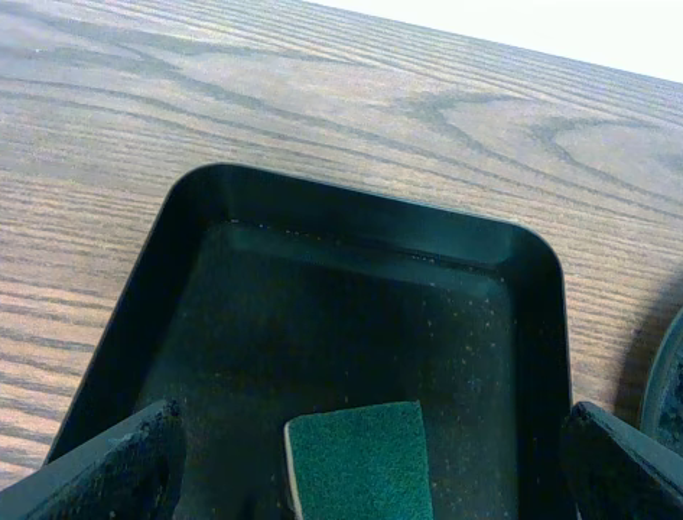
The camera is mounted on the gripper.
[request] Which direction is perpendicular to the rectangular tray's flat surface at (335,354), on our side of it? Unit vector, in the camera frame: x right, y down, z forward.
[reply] x=0.09, y=-0.51, z=-0.86
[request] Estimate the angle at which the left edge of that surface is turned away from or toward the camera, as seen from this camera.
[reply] 5° toward the camera
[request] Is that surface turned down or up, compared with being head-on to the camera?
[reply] up
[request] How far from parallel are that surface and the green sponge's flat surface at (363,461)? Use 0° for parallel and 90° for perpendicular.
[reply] 4°
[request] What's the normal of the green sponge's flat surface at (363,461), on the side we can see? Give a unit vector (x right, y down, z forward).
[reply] x=0.12, y=-0.45, z=-0.89
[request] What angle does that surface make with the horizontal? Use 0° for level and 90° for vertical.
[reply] 5°
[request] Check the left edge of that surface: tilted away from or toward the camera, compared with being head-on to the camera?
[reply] toward the camera
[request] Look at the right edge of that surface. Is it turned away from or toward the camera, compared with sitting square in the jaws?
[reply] away from the camera
